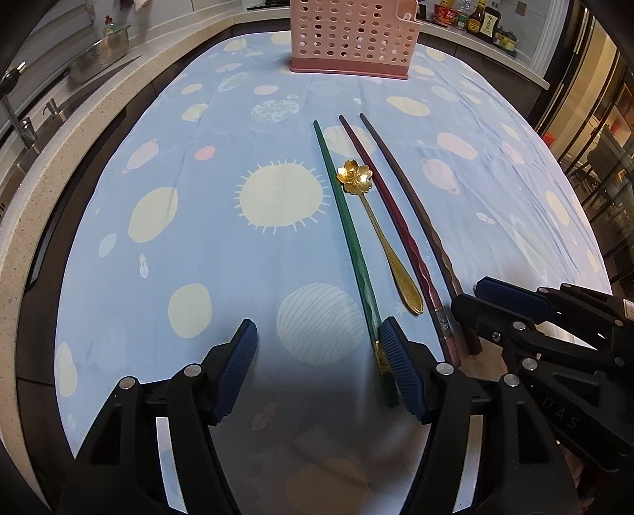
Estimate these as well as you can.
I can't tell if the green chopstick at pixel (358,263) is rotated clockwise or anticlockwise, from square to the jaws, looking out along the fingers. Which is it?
Anticlockwise
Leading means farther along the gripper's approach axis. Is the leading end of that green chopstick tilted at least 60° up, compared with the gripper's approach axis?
No
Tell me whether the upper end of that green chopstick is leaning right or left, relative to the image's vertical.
Left
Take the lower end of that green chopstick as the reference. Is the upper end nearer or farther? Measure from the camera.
Farther
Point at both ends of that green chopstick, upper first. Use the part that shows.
(315,120) and (391,407)
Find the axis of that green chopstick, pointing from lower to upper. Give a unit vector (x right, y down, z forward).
x=-0.18, y=-0.89, z=0.42
